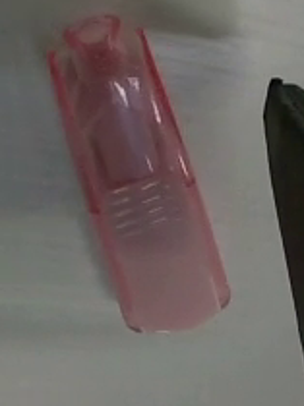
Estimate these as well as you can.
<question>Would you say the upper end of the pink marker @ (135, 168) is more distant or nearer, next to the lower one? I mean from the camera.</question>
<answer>Nearer</answer>
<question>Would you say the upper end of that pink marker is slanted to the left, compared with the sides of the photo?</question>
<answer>Yes</answer>
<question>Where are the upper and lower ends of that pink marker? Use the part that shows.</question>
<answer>(88, 18) and (187, 329)</answer>
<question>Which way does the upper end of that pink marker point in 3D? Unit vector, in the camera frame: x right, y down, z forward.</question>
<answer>(-0.24, -0.74, -0.63)</answer>
